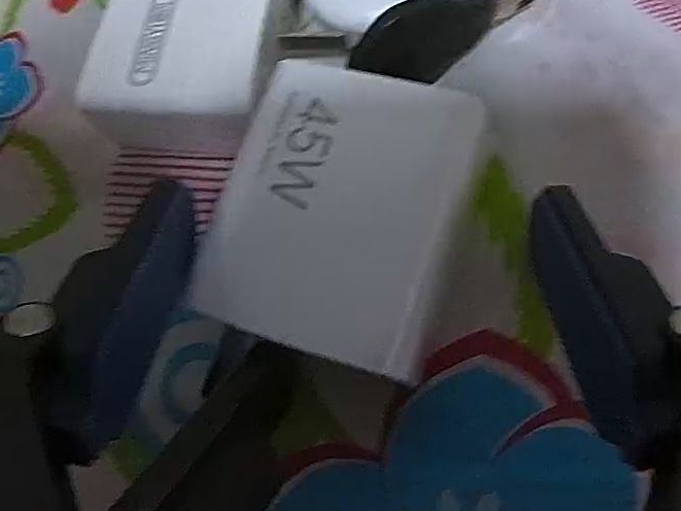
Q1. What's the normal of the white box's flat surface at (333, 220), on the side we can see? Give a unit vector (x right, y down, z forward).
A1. (-0.19, -0.24, -0.95)

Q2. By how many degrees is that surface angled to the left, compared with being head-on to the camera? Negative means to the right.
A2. 12

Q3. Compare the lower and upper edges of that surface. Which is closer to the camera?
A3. Lower.

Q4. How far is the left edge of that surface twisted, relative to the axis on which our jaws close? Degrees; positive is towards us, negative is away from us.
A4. -9

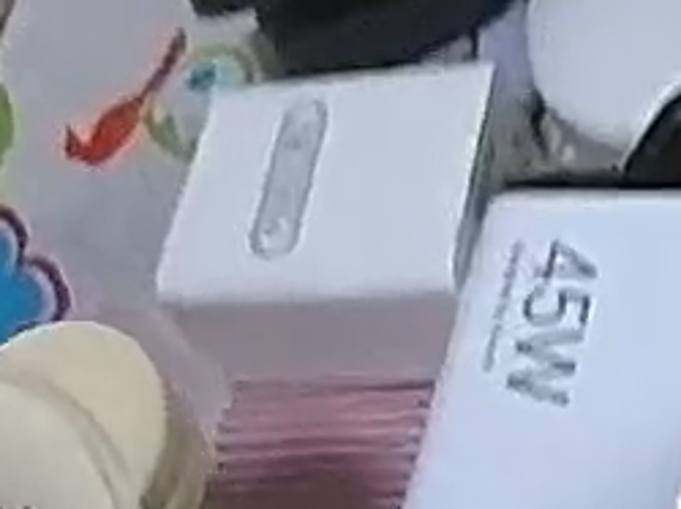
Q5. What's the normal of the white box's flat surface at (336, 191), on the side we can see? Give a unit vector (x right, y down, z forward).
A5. (-0.38, -0.57, -0.73)

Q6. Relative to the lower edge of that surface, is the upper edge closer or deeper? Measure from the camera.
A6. Deeper.

